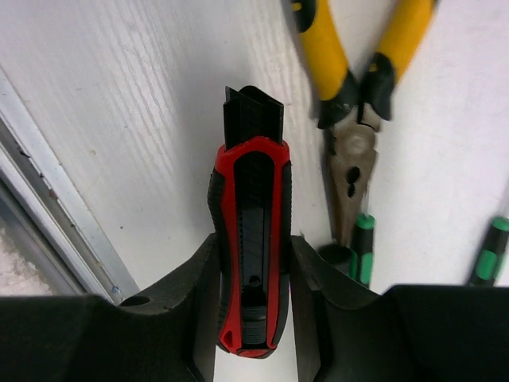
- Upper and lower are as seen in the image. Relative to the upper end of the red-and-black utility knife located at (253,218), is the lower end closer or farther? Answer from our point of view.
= Farther.
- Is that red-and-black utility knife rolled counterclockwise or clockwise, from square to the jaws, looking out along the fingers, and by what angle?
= 0°.
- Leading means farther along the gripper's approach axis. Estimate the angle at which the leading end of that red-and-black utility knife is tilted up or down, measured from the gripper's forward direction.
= 67° up.
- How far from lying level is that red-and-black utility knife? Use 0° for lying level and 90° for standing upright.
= 5°.
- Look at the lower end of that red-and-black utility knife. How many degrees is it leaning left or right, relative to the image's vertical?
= 1° right.
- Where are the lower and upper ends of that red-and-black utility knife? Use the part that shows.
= (255,357) and (251,86)
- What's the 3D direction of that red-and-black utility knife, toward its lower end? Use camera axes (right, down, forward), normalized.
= x=0.01, y=0.91, z=0.42
